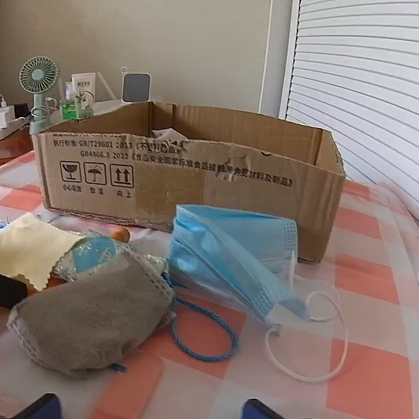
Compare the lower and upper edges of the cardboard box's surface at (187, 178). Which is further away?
Lower
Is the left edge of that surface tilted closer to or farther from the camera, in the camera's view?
Farther
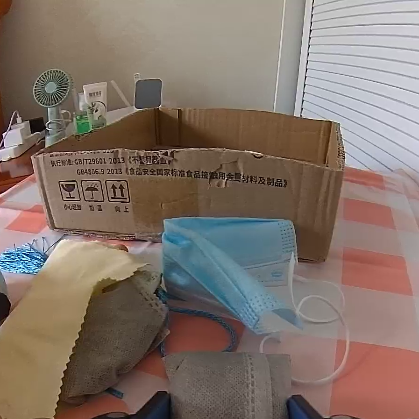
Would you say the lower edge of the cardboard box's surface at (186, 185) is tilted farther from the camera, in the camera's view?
Yep
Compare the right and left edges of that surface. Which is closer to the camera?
Right
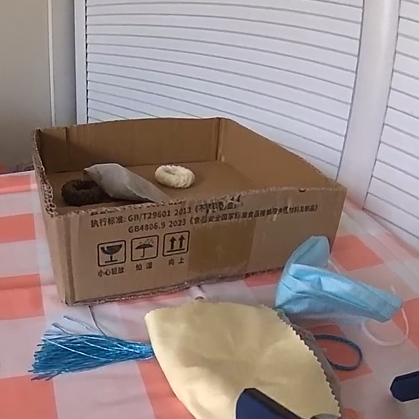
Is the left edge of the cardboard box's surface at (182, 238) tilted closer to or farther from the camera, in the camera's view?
Closer
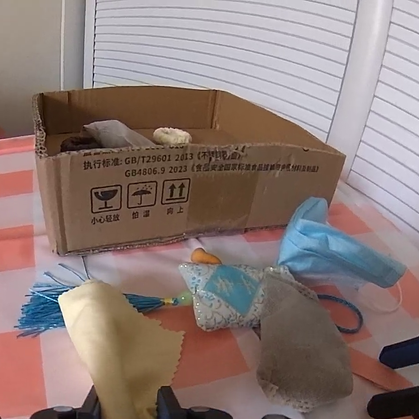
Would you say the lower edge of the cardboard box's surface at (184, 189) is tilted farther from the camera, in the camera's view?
Yep
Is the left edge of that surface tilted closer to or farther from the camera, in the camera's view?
Closer
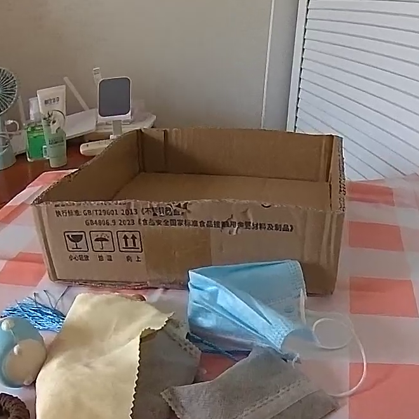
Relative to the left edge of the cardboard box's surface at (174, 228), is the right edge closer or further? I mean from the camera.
Closer
